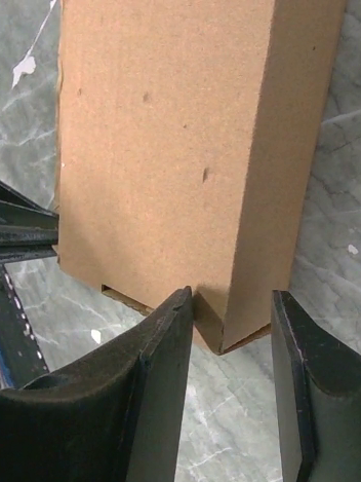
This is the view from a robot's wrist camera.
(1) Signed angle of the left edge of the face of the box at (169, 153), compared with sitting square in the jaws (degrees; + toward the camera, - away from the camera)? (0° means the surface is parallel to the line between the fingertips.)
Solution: -34
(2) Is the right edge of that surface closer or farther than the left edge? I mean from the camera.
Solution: Closer
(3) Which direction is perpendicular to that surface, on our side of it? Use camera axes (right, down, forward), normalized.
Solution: (-0.68, 0.15, -0.72)
